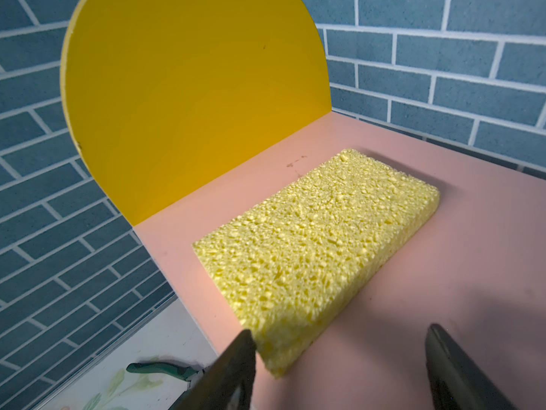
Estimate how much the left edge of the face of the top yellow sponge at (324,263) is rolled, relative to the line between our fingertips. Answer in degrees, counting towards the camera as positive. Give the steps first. Normal (right, down, forward): (-0.24, -0.72, -0.65)
Line between the fingertips: (0.97, 0.00, -0.23)
Result: -5
